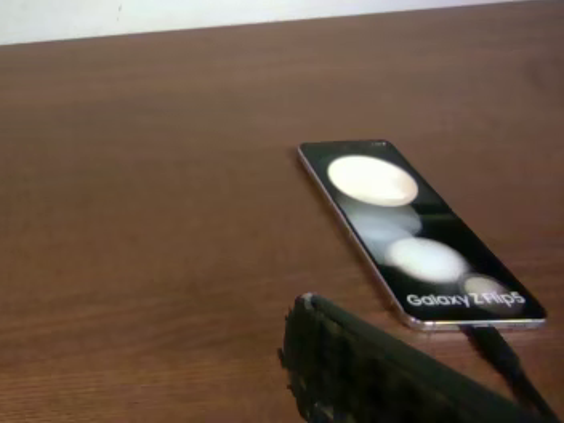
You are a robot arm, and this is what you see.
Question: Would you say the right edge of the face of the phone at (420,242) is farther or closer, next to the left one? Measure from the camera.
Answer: Farther

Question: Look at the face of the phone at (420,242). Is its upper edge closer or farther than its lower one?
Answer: Farther

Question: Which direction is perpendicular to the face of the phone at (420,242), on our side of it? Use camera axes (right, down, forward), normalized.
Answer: x=0.18, y=-0.75, z=-0.64

